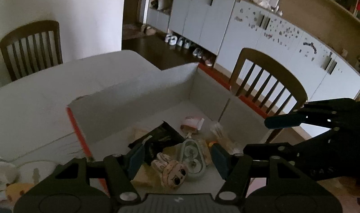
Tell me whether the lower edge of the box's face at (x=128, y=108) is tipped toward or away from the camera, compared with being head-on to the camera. away from the camera
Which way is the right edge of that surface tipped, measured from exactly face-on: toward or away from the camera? away from the camera
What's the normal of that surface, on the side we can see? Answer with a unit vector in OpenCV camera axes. [0.67, 0.56, -0.49]
